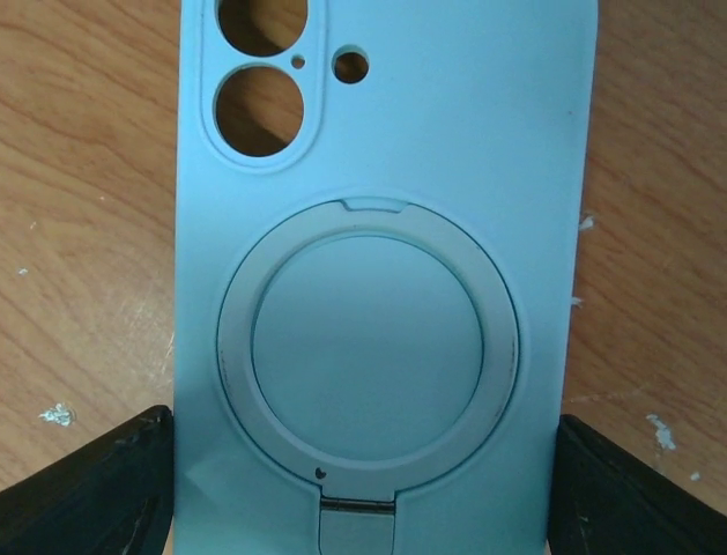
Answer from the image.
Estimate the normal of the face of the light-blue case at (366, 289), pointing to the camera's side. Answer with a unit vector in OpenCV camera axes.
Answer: (-0.02, 0.08, -1.00)
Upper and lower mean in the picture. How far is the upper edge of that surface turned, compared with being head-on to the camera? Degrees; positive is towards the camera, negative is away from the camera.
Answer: 6
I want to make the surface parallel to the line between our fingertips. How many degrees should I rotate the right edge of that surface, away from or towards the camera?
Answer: Turn it away from the camera by 1 degree
